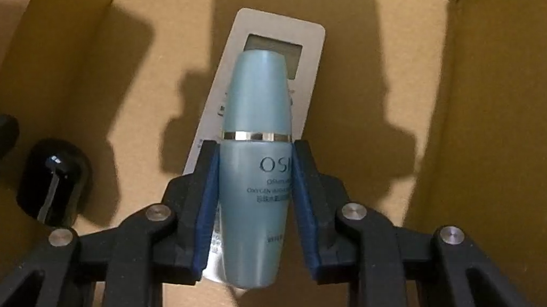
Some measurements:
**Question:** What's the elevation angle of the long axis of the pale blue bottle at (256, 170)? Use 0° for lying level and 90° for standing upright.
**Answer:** 1°

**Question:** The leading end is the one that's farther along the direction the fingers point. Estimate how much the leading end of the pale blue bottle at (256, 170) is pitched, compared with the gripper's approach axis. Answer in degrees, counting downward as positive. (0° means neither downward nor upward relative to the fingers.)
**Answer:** -61

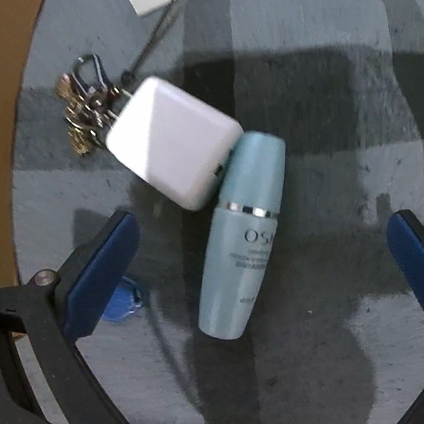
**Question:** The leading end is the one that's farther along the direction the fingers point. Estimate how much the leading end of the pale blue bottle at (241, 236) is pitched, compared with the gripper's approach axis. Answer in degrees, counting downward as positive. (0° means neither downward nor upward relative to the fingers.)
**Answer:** -58

